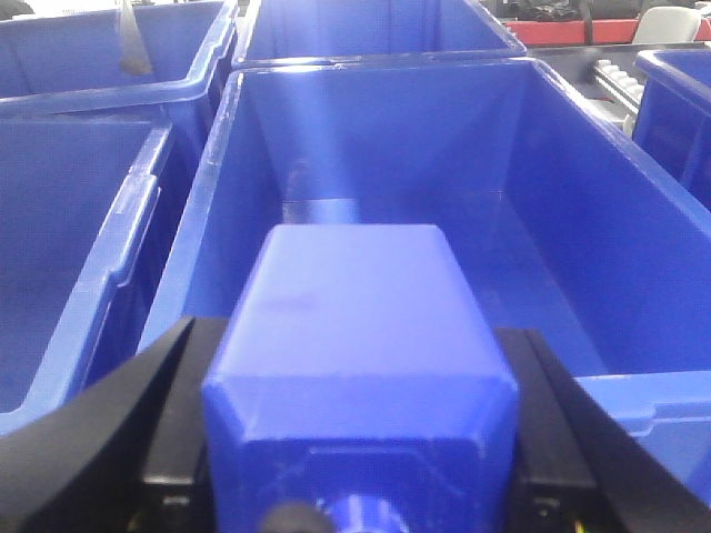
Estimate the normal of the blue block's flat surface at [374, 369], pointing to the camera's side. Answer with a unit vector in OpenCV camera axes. (-0.03, -0.90, -0.43)
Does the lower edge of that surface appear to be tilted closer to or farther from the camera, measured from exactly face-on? Closer to the camera.
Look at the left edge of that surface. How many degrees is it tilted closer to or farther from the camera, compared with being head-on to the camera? Farther from the camera by 1 degree.
